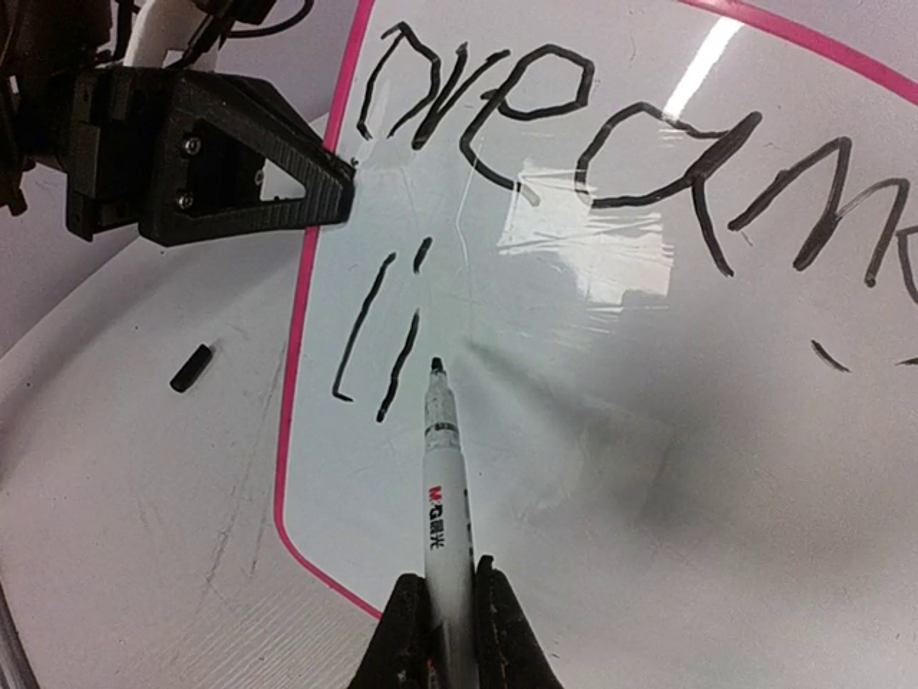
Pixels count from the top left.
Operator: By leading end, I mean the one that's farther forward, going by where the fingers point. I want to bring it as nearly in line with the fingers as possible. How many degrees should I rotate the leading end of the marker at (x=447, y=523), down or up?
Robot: Turn it 13 degrees down.
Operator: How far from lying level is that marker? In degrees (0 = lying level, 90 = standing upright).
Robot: 16 degrees.
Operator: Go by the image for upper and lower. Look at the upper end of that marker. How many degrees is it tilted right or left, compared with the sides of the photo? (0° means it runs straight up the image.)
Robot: 3 degrees left.
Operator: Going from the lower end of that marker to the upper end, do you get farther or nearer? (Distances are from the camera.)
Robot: Farther.
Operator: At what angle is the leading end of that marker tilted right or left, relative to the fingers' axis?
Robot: 3 degrees left.
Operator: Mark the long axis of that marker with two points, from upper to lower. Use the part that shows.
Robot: (x=439, y=358) and (x=456, y=688)
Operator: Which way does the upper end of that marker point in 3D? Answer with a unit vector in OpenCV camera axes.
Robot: (-0.06, -0.64, 0.77)
